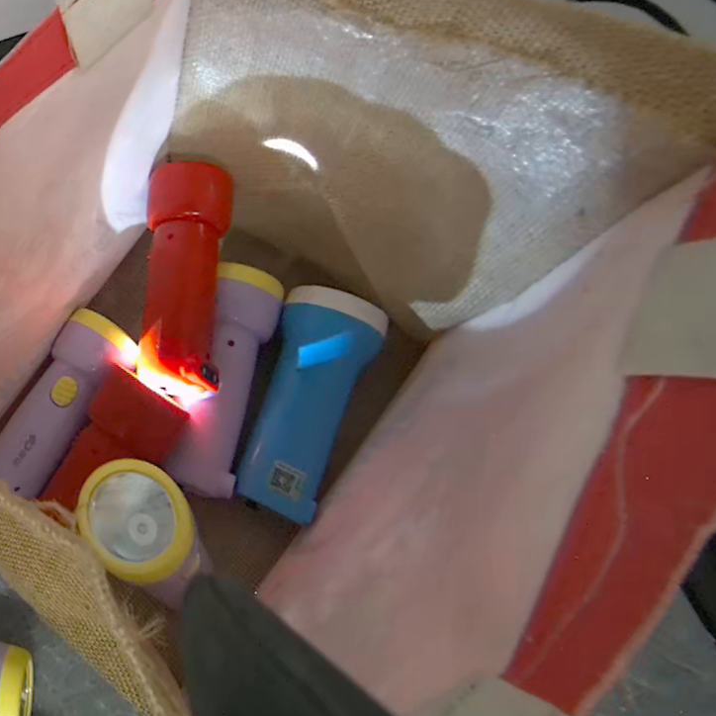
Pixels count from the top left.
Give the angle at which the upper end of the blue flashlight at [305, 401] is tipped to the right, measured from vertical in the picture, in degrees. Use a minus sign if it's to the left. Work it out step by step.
Ends: upper [343, 291]; lower [267, 511]
Result: 19
